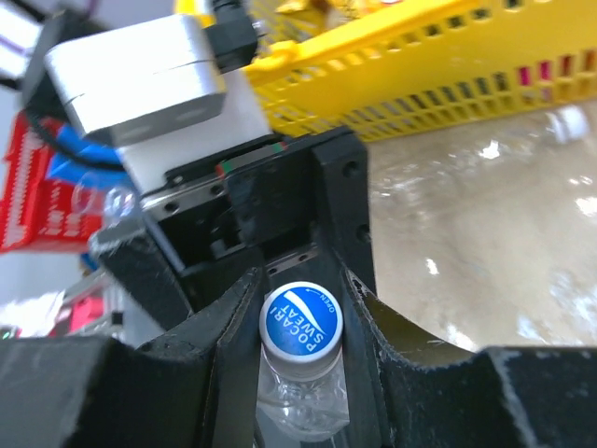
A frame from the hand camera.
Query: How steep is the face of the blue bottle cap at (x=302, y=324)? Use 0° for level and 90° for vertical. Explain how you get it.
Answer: Normal (right, down, forward): [-0.03, -0.54, -0.84]
Up: [-0.57, -0.18, -0.80]
Result: 38 deg.
